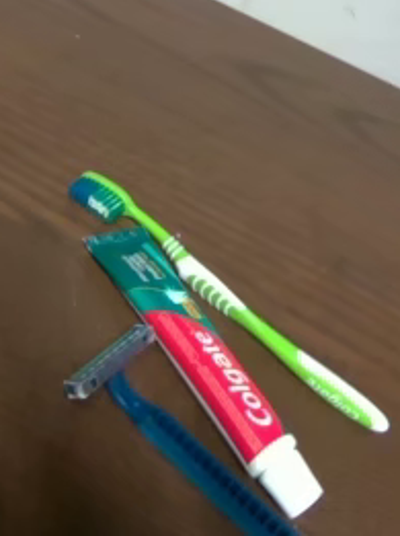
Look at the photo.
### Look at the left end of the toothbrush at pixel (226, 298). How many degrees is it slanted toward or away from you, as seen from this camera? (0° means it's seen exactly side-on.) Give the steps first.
Ends: left (83, 171); right (382, 436)
Axis, right to left (right, down, forward): x=-0.74, y=-0.64, z=0.22
Result: away by 10 degrees

